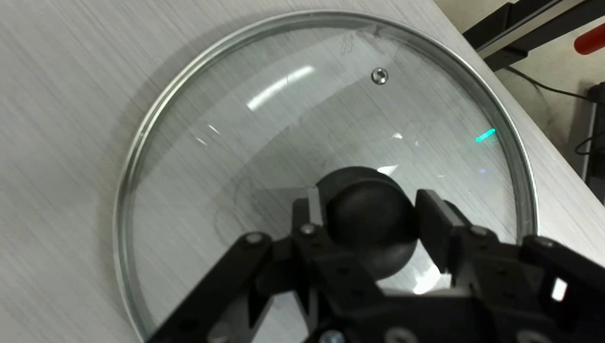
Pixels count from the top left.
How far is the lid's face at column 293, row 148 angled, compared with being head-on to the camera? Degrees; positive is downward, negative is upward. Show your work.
Normal (right, down, forward): (0.11, -0.08, -0.99)
Result: -9
